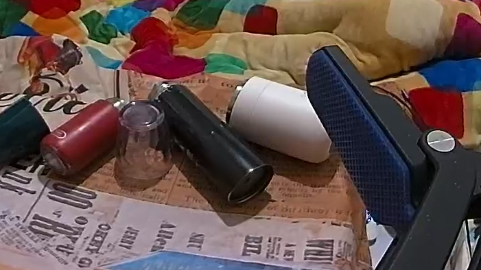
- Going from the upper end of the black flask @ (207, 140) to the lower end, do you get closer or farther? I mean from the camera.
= Closer.
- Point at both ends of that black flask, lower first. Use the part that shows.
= (257, 196) and (158, 82)
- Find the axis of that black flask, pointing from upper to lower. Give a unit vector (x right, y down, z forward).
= x=0.59, y=0.61, z=-0.53
